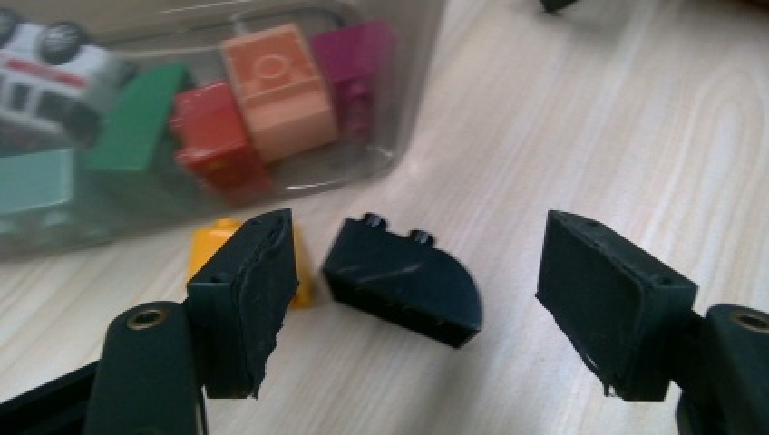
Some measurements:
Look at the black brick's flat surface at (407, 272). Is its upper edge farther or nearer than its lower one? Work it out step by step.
Normal (right, down, forward): (-0.03, -0.44, -0.90)
Result: farther
